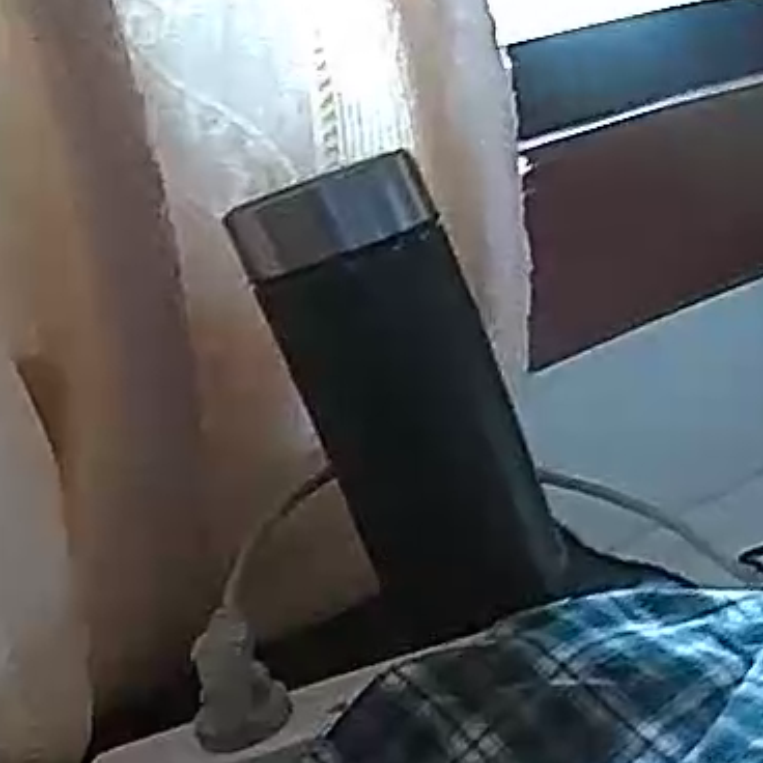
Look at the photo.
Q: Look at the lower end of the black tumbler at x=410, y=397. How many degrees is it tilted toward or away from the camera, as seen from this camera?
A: 12° away from the camera.
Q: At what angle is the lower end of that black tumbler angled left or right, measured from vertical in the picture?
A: 21° right.
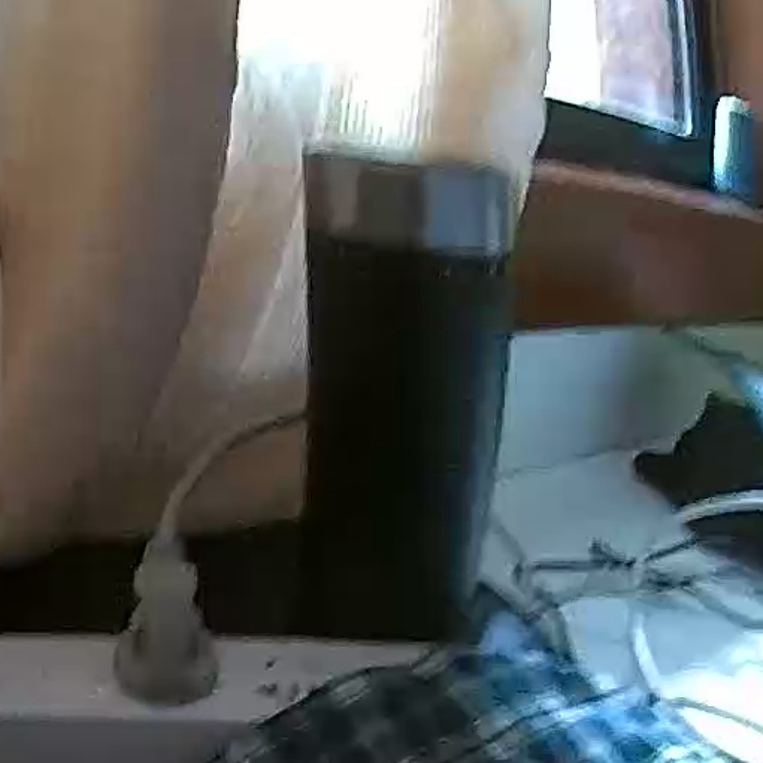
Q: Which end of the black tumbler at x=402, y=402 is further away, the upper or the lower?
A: The lower end.
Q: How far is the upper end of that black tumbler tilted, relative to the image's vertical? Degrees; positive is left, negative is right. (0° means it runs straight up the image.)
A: -3
